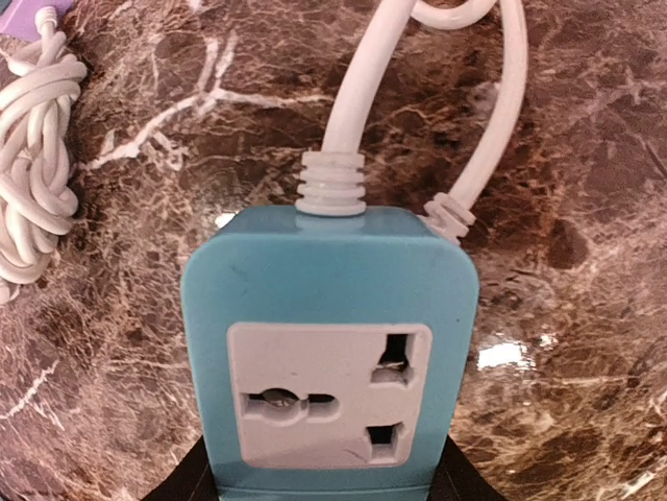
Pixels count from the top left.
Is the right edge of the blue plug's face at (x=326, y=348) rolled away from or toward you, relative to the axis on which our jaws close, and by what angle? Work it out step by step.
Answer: Normal (right, down, forward): [0.04, 0.19, -0.98]
Line between the fingertips: [1.00, -0.01, 0.02]
Result: Away by 1°
